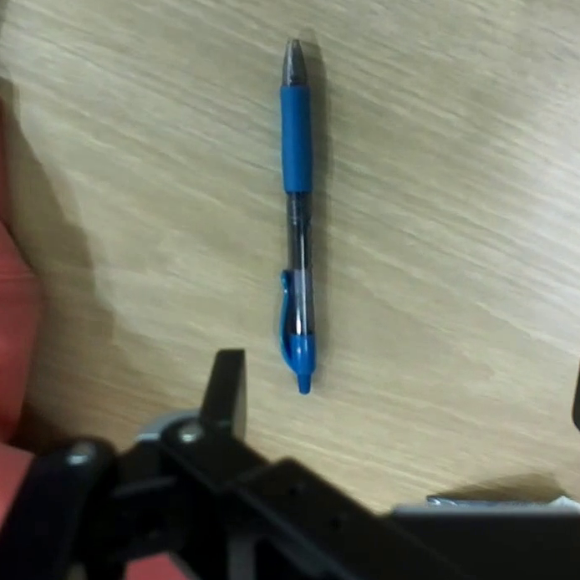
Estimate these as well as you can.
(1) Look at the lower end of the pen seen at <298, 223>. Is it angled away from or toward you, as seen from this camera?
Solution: Away
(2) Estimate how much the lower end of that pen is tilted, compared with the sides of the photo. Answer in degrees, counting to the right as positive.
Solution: 1
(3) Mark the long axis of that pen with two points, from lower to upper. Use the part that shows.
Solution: <300, 394> and <295, 39>
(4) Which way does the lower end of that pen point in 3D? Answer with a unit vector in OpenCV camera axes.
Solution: [0.02, 0.94, 0.34]
